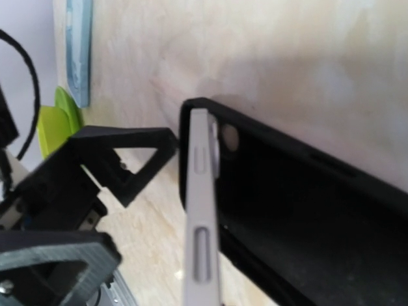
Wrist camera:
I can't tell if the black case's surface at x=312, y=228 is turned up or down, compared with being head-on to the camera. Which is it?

Down.

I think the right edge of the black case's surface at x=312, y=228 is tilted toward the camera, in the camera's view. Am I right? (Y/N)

Y

